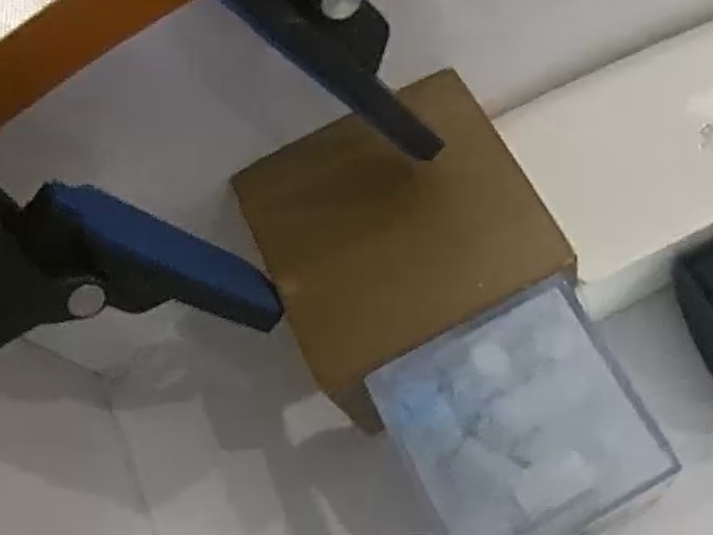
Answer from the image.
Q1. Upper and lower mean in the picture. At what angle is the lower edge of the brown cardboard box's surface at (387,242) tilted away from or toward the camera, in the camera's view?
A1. 24° toward the camera

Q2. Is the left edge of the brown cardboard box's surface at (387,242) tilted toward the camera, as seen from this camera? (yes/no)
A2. No

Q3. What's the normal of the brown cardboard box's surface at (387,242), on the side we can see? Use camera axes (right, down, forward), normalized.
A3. [-0.24, -0.37, -0.90]

